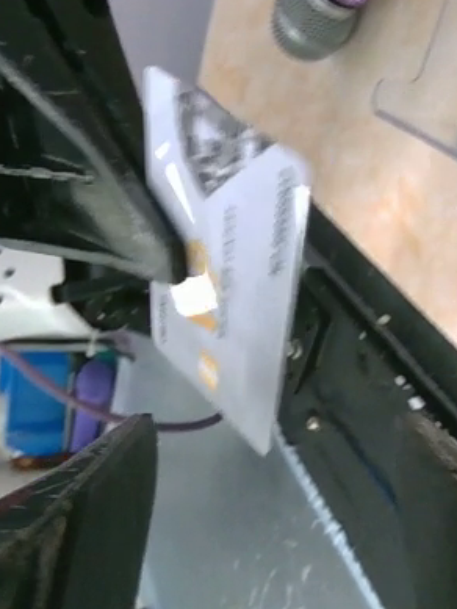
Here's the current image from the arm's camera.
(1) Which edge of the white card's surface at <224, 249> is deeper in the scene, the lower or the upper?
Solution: lower
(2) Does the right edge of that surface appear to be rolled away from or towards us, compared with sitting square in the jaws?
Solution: towards
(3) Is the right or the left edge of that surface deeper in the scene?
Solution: left
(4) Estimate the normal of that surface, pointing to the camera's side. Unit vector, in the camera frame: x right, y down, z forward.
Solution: (-0.79, 0.37, -0.49)
